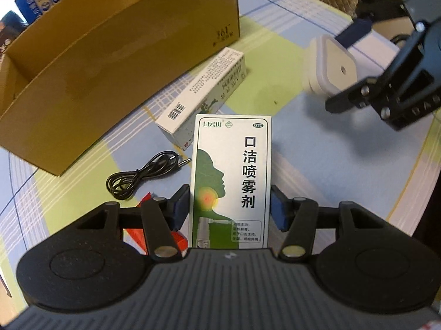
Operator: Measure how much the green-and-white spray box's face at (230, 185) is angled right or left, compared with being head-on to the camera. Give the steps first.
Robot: Normal (right, down, forward): x=-0.13, y=-0.14, z=-0.98
Result: Left by 5°
